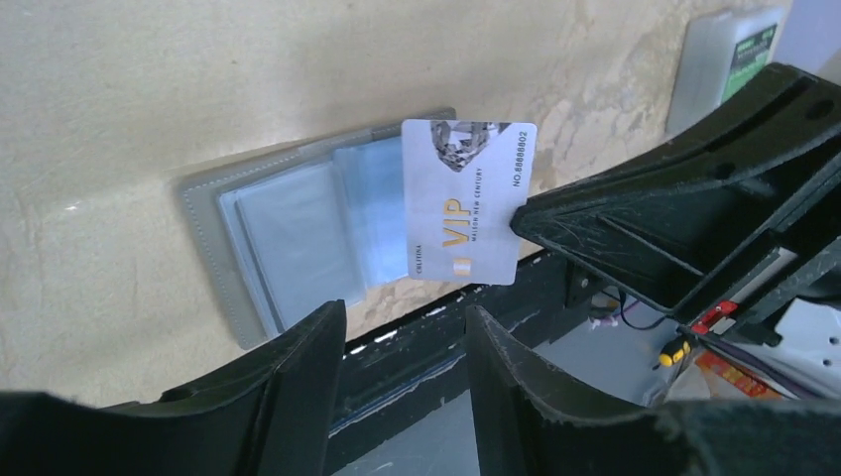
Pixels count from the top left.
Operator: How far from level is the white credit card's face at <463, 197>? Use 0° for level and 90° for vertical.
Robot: 41 degrees
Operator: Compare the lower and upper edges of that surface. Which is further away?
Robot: lower
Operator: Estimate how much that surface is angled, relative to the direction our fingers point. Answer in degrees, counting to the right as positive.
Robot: -7
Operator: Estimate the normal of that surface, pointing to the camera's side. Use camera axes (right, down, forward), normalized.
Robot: x=-0.12, y=0.49, z=-0.86
